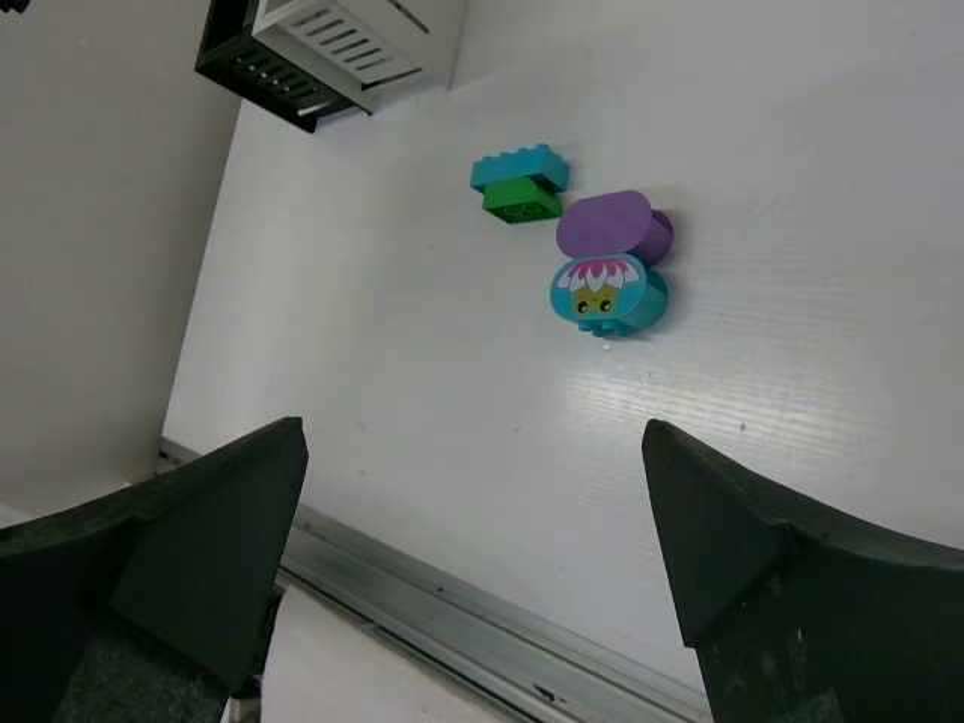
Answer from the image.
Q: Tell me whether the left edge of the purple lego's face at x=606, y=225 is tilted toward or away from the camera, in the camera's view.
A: Away from the camera.
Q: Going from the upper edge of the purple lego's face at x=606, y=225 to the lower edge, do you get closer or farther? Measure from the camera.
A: Closer.
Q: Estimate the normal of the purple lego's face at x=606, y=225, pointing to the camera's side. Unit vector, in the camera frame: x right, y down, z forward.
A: (-0.64, -0.19, -0.75)
